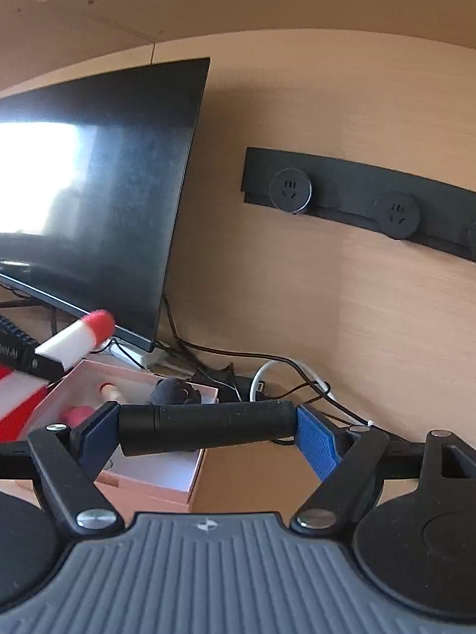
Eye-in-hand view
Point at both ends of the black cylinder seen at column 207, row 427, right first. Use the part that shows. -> column 296, row 417 and column 118, row 433
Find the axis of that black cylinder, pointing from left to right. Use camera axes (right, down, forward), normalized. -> (0.97, -0.04, 0.24)
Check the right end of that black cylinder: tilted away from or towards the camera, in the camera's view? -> Away from the camera
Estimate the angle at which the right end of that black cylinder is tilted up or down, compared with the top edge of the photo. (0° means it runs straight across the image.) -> Up by 5 deg
